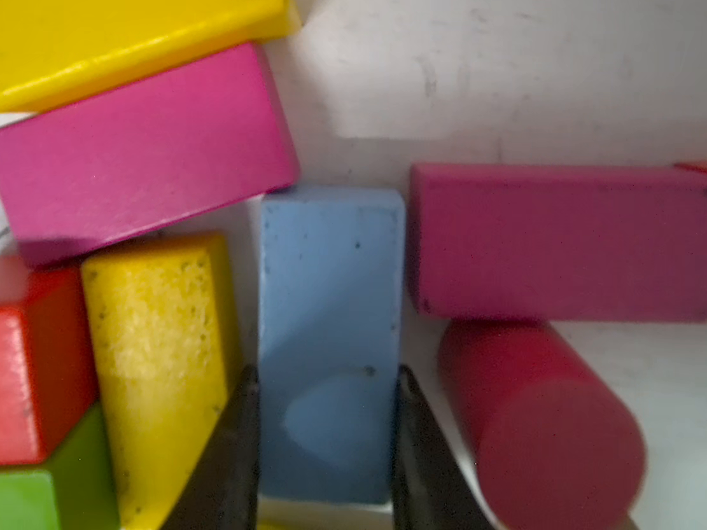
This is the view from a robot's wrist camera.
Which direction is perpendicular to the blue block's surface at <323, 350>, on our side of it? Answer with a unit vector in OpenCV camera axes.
[0.01, 0.29, -0.96]
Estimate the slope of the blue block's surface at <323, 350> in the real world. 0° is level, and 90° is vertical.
4 deg
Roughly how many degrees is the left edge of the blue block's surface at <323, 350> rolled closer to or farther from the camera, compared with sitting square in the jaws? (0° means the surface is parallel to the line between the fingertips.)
3 deg farther
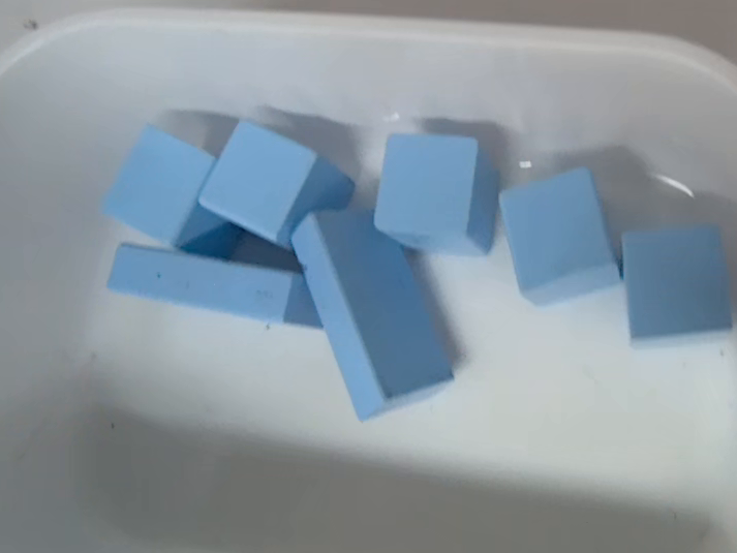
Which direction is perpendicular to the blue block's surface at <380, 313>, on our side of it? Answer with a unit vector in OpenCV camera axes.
[0.48, -0.46, -0.75]
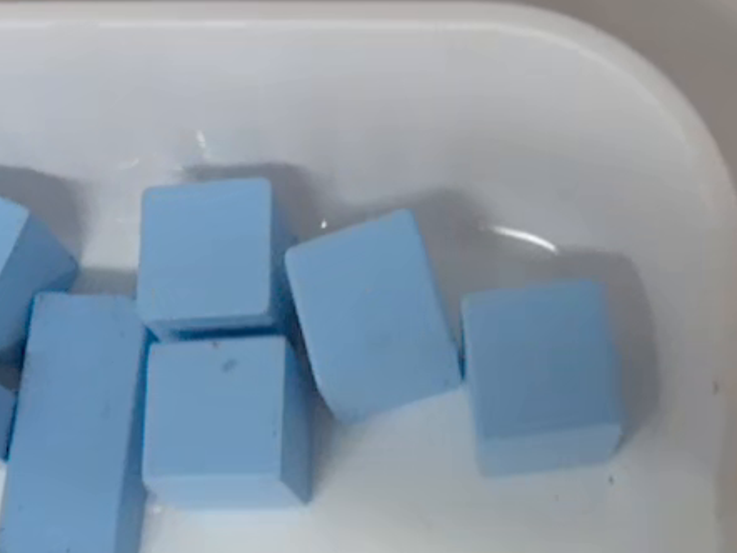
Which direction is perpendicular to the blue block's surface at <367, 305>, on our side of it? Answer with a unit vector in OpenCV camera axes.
[-0.14, -0.36, -0.92]
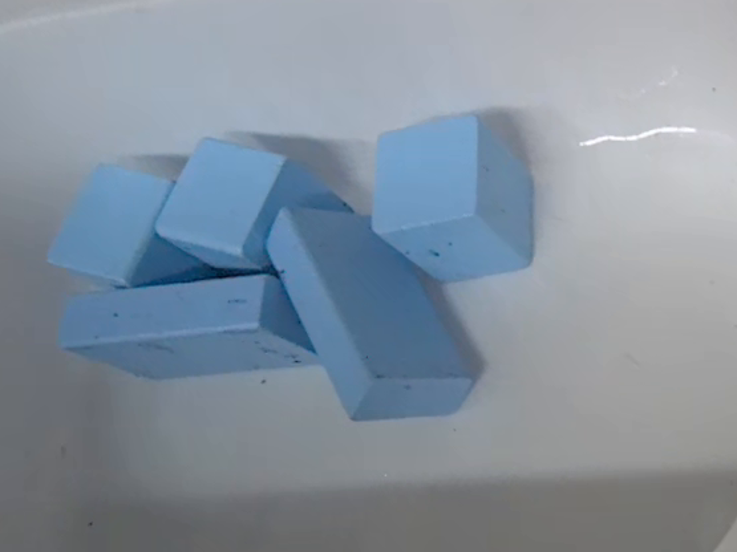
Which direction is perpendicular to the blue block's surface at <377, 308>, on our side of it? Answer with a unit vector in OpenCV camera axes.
[0.30, -0.71, -0.64]
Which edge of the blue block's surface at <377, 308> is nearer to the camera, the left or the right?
Left
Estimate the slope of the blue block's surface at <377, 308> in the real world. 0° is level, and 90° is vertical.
54 deg
